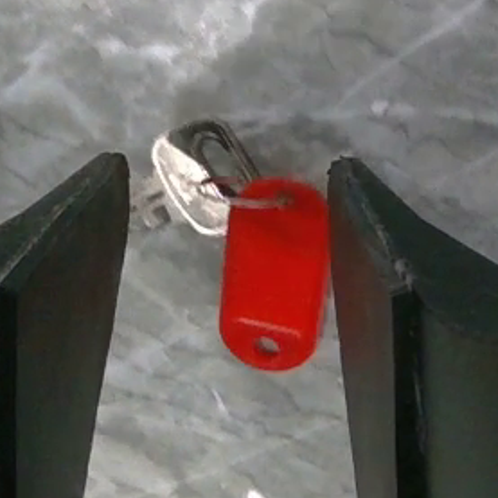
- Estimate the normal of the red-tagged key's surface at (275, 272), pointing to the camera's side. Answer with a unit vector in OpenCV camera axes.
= x=-0.22, y=0.40, z=-0.89
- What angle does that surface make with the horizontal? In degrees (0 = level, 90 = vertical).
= 9 deg
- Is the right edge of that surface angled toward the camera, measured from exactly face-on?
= Yep
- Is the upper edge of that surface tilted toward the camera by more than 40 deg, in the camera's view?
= Nope
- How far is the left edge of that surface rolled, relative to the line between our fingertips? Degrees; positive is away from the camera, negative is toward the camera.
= 12
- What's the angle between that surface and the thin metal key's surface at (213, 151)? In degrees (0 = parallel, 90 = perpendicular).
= 4 deg
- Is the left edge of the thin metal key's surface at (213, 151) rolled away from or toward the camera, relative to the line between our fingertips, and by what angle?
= 15 deg away from the camera
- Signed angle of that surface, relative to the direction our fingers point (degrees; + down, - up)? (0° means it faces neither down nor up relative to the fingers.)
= -36
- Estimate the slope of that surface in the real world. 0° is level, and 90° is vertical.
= 5 deg
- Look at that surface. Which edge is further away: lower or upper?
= The lower edge
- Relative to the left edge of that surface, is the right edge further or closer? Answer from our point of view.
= Closer
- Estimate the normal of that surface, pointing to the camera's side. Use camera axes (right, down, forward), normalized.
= x=-0.27, y=0.43, z=-0.86
